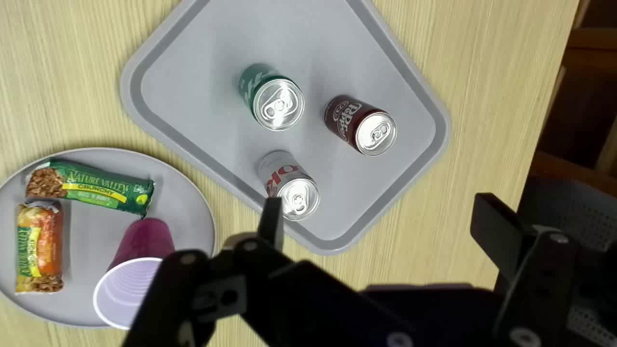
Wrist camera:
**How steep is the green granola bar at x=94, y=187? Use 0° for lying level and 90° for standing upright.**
4°

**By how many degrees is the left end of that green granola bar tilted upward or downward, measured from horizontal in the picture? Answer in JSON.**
{"direction": "up", "degrees": 12}

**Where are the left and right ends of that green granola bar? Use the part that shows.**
x=28, y=173 and x=151, y=199

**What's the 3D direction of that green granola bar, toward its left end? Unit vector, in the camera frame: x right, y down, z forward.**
[-0.91, -0.25, -0.33]

